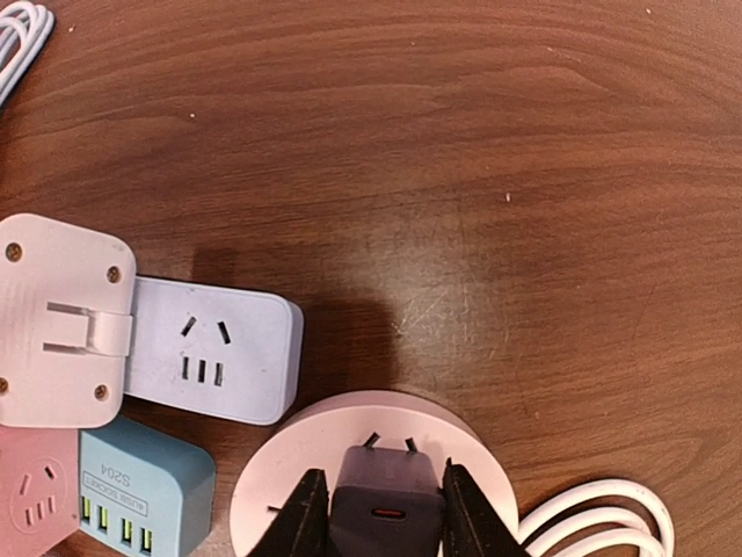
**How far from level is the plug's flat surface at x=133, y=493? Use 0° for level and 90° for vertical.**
0 degrees

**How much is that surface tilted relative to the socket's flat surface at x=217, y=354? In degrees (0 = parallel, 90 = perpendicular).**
1 degree

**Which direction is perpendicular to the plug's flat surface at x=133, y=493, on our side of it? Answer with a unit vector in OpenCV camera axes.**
x=-0.02, y=-0.12, z=-0.99

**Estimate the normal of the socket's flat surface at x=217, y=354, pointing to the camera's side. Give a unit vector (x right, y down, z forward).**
x=-0.01, y=-0.12, z=-0.99

